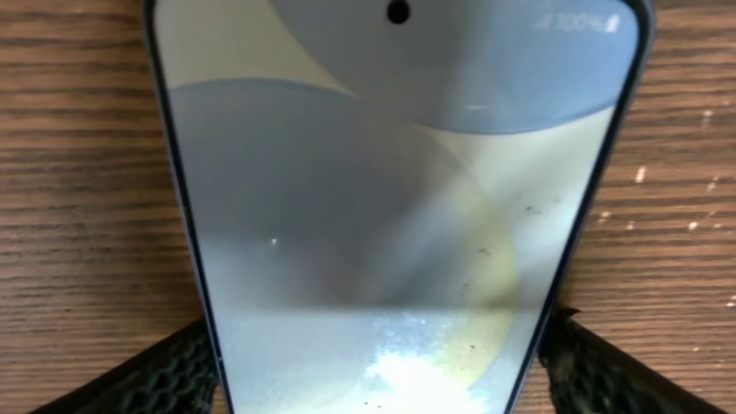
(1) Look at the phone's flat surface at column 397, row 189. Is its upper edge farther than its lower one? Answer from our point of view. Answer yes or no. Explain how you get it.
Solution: Normal (right, down, forward): [0.00, 0.47, -0.88]
Result: no
